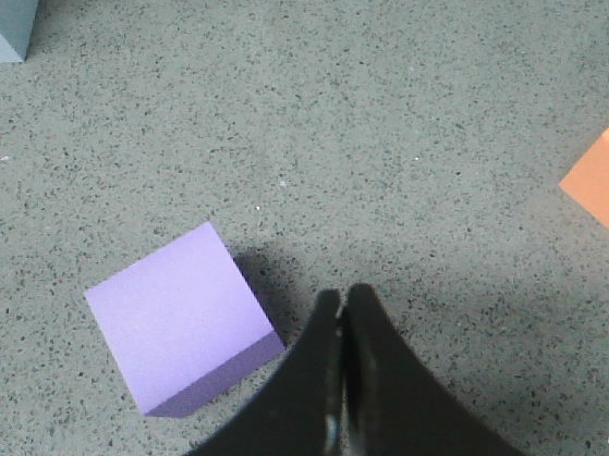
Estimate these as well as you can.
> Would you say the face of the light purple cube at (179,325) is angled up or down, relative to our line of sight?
up
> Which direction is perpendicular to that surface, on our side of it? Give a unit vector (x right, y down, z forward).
(-0.04, -0.32, -0.95)
